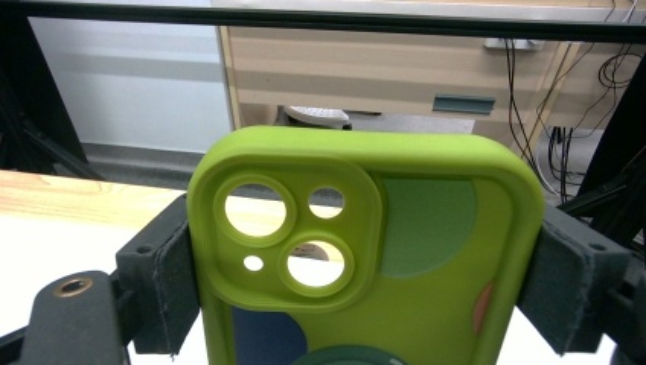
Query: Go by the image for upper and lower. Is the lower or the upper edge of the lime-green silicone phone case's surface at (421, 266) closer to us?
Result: upper
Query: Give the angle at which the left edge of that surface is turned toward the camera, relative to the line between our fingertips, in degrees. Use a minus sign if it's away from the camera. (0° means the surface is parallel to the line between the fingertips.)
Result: 0
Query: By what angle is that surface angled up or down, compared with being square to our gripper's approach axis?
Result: 4 degrees down
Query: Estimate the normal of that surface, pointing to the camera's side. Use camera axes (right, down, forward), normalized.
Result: x=0.01, y=0.36, z=-0.93
